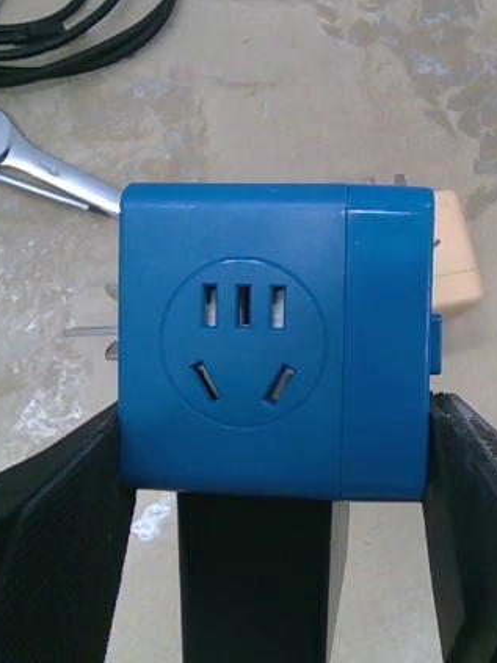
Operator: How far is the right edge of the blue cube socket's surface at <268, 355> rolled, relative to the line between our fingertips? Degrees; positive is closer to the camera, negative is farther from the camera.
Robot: 6
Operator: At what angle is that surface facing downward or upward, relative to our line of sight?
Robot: 7 degrees down
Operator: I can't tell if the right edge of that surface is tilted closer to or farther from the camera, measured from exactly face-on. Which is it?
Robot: Closer
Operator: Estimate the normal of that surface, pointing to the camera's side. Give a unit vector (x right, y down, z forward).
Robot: [-0.20, 0.08, -0.98]
